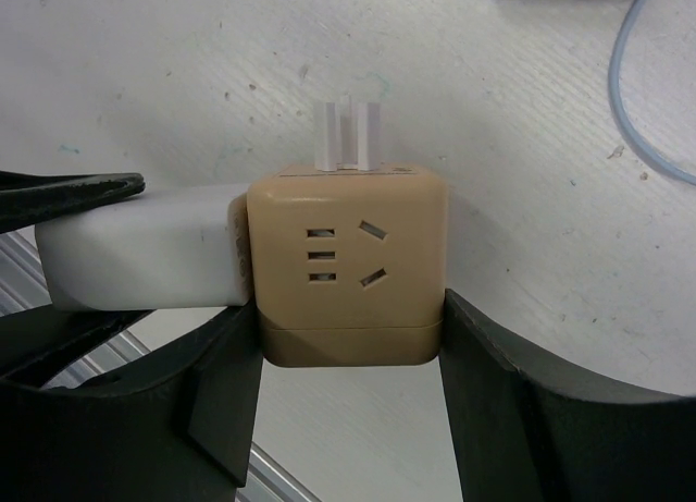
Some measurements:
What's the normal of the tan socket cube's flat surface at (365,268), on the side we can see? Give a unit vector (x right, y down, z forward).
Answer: (0.00, 0.27, -0.96)
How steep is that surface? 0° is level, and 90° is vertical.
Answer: 18°
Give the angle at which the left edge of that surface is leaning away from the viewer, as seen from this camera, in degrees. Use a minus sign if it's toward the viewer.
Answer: -3
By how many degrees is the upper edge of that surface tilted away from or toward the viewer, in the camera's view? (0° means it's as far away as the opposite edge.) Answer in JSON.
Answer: {"direction": "toward", "degrees": 18}
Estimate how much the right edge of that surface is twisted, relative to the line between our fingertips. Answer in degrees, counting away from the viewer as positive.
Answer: 1
